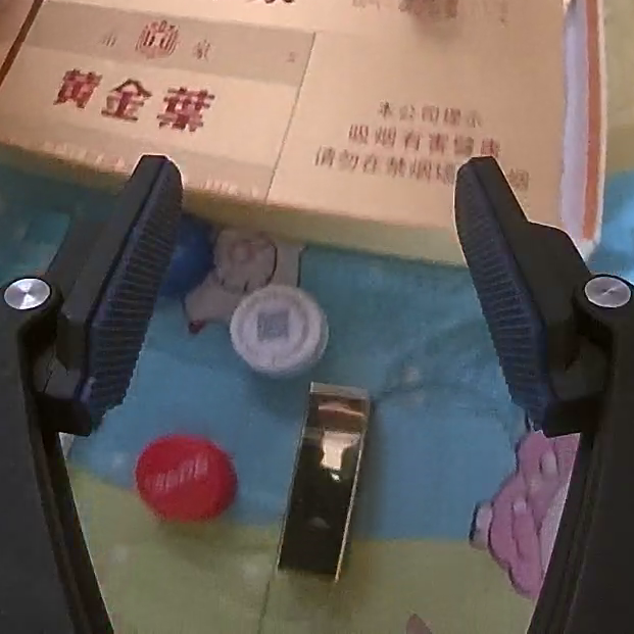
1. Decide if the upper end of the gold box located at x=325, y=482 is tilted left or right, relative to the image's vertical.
right
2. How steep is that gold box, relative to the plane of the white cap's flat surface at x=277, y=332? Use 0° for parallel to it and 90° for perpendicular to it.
0 degrees
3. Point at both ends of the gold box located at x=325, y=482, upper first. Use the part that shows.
x=346, y=387 and x=303, y=575
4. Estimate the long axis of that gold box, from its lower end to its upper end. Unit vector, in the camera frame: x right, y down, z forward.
[0.20, -0.96, 0.20]
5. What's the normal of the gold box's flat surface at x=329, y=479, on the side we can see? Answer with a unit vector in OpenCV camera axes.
[-0.15, -0.23, -0.96]
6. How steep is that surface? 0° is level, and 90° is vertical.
0 degrees
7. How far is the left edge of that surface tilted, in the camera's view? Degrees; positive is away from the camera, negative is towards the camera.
8
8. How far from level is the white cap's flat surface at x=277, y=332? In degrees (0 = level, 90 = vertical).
1 degree
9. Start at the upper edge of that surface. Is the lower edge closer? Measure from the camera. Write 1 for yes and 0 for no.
1
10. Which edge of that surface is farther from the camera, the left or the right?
left
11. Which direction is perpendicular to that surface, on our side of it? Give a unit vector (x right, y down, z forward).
[-0.17, -0.23, -0.96]
